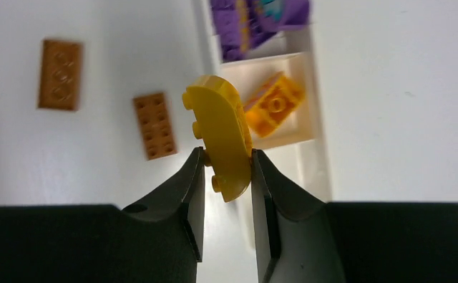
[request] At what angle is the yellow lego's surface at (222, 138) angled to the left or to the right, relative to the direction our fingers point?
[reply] to the left by 4°
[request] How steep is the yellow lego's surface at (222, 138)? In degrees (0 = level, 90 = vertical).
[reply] 21°
